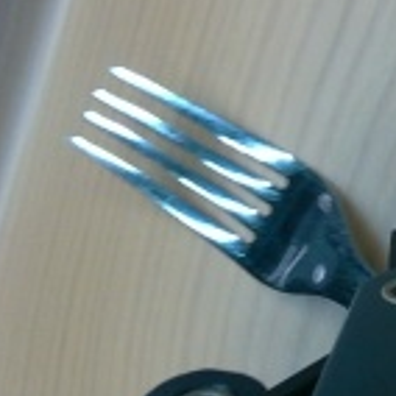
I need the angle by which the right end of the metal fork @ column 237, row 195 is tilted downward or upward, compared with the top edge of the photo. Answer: 36 deg down.
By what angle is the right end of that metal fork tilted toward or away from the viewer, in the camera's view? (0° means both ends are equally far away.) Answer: 38 deg toward.
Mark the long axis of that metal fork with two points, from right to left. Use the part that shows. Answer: column 362, row 286 and column 93, row 90
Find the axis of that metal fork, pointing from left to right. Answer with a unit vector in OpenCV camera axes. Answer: x=0.62, y=0.50, z=-0.61
